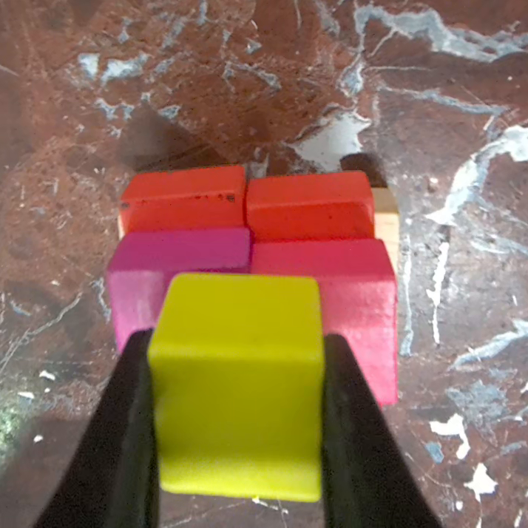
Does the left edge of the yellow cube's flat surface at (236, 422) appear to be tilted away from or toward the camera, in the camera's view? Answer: away
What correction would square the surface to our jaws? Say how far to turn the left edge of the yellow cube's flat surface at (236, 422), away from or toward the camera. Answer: turn it 6 degrees toward the camera
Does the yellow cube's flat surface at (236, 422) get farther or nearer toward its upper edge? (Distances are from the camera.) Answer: nearer
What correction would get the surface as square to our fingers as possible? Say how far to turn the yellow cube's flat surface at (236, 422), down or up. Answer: turn it 17 degrees down
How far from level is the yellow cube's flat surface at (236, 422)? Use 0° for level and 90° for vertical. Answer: 5 degrees
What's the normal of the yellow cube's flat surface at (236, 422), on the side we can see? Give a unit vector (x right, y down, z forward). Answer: x=-0.08, y=0.47, z=-0.88
